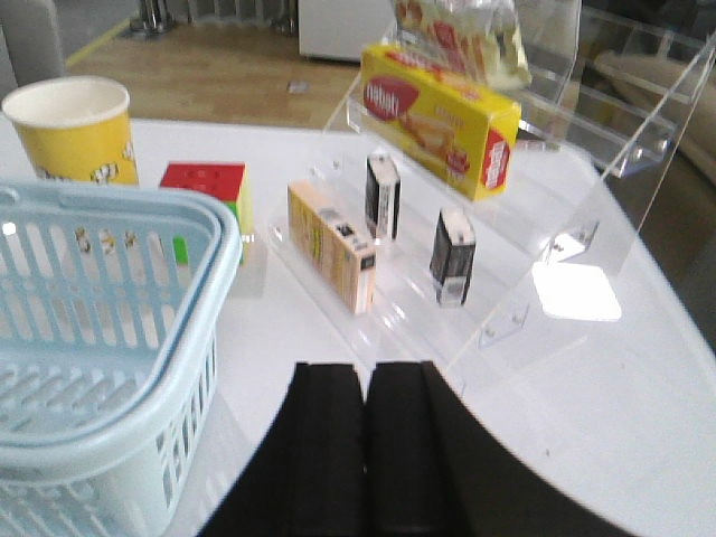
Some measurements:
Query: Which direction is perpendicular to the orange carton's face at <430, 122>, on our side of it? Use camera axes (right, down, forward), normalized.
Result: (-0.84, 0.34, -0.42)
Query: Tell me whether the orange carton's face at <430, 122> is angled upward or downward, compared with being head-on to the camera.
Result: Down
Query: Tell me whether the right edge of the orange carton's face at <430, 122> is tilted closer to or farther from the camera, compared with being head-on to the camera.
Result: Closer
